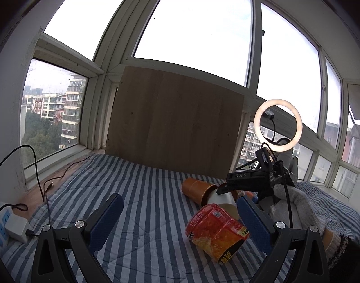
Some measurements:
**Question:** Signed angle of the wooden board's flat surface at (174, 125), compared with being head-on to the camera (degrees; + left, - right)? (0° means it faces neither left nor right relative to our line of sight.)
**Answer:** -4

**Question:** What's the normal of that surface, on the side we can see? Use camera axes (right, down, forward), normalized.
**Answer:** [0.12, 0.08, -0.99]

